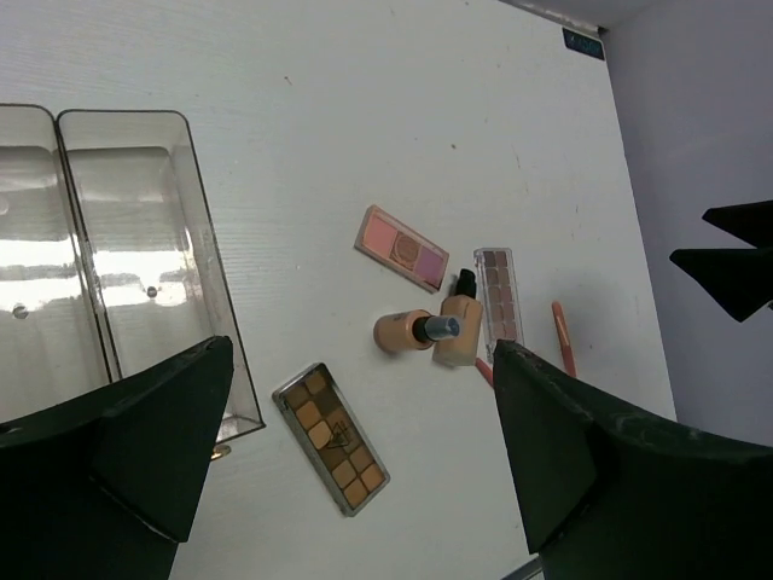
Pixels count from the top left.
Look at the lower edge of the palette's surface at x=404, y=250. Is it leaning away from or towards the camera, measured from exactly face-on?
Towards
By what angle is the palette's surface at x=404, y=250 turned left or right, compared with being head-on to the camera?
Right by 37 degrees
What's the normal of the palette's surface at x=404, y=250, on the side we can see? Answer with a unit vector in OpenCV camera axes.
x=0.55, y=-0.16, z=-0.82
